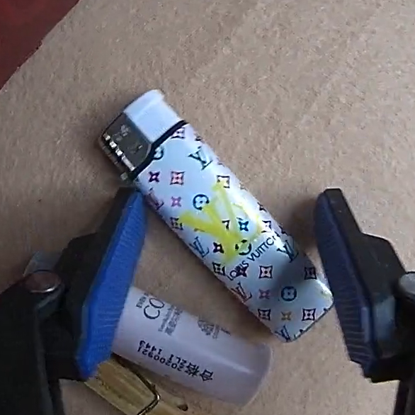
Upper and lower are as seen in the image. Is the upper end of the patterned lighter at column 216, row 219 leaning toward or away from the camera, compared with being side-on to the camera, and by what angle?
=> Toward by 3°.
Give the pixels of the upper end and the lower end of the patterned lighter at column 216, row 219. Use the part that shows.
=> column 123, row 110 and column 315, row 323
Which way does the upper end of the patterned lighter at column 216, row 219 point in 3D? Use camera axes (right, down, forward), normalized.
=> [-0.66, -0.75, -0.02]
